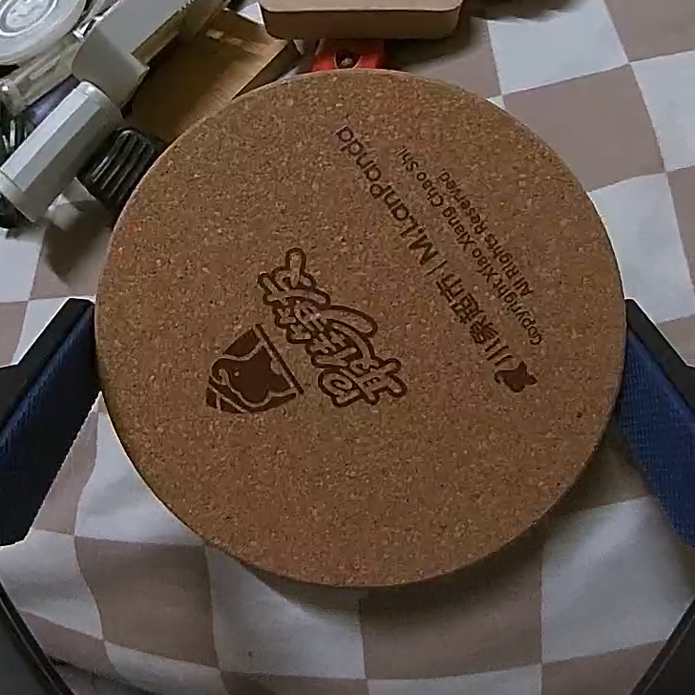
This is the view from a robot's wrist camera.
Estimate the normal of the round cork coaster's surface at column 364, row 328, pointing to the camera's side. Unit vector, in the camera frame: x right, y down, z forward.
x=-0.07, y=0.04, z=-1.00
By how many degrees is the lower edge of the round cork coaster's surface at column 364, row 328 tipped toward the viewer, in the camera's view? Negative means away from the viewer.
0
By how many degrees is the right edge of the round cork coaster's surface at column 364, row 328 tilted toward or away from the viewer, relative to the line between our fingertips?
3 degrees toward
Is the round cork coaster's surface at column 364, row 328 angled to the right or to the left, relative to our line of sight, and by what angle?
2 degrees left
